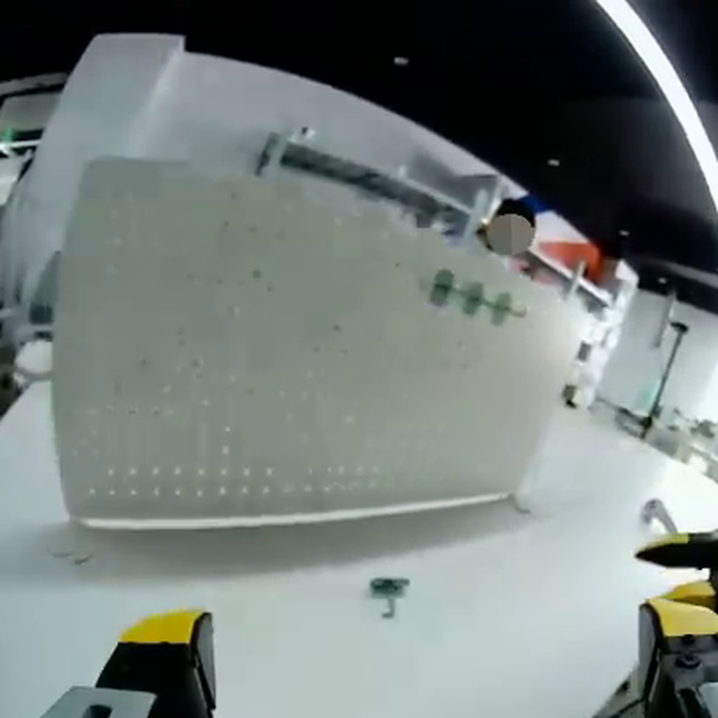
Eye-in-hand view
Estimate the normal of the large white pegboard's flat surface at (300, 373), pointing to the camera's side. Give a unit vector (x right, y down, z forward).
(0.41, 0.29, -0.87)
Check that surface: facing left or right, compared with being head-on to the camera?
Right
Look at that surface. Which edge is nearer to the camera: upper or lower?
Upper
